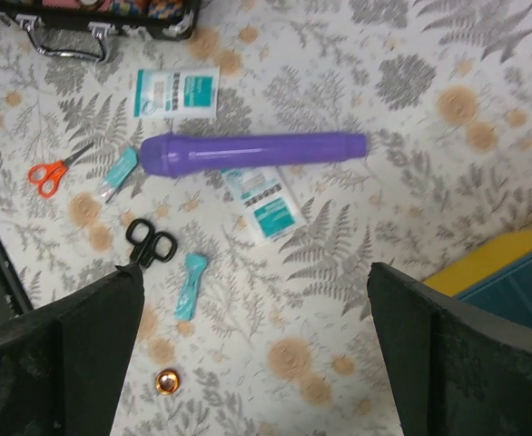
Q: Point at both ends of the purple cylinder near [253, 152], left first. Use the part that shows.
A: [139, 158] and [366, 145]
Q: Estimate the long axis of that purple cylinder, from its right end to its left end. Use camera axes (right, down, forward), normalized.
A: (-1.00, 0.04, 0.06)
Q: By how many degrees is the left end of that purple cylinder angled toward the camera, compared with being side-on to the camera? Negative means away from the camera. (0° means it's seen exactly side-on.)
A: -5
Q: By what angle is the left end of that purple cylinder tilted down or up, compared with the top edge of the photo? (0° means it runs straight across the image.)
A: down by 3°
